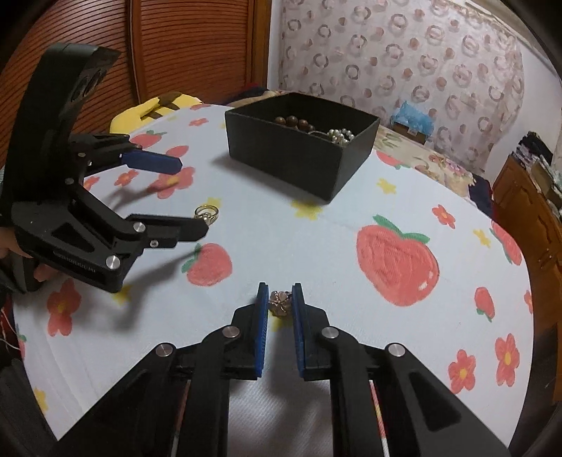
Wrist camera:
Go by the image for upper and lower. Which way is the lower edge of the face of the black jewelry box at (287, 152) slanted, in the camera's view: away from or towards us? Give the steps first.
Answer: Normal (right, down, forward): (-0.58, 0.60, -0.54)
Result: Away
